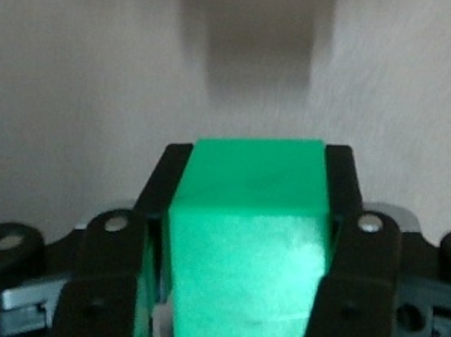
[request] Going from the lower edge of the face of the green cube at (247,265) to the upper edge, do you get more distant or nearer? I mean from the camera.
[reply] Nearer.
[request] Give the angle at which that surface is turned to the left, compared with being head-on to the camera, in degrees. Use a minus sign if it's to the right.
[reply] 2
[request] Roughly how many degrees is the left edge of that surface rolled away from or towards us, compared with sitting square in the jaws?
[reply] 2° towards us.
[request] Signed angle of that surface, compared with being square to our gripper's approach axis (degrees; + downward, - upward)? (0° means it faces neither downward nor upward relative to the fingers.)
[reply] 2
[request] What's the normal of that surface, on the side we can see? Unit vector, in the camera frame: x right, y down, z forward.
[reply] [-0.07, 0.41, -0.91]
